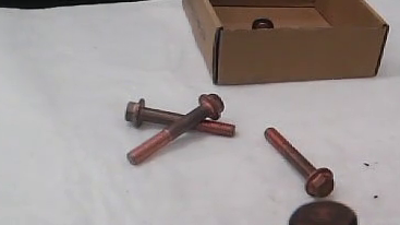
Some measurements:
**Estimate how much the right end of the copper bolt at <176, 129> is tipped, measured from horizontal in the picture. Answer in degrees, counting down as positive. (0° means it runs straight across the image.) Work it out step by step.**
Ends: right <221, 99>; left <129, 161>
Result: -34

